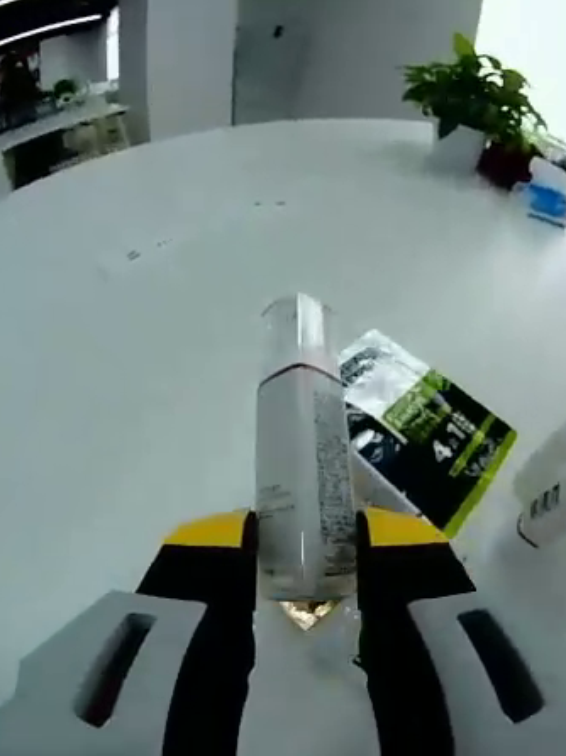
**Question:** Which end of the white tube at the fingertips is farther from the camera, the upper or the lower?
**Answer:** the upper end

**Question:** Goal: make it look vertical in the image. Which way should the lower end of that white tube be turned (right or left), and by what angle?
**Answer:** turn it left by 1°

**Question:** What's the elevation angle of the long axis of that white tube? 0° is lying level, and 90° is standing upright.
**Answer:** 6°

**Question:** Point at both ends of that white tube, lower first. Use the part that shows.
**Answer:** x=304, y=600 and x=297, y=294

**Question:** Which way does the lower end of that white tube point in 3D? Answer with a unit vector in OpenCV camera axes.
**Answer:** [0.00, 0.84, -0.54]

